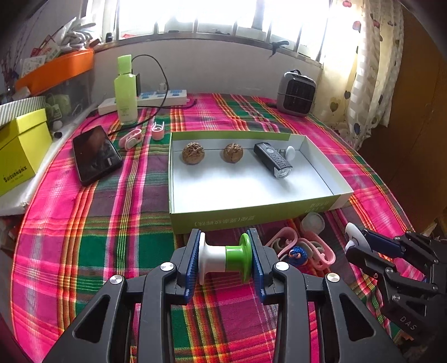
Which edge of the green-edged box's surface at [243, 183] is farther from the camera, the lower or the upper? upper
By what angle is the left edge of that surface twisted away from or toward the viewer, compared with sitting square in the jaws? toward by 6 degrees
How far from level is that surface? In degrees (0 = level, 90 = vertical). 1 degree
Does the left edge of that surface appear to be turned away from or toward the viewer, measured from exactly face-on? toward
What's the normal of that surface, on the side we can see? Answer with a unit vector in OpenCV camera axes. [0.12, -0.70, -0.70]
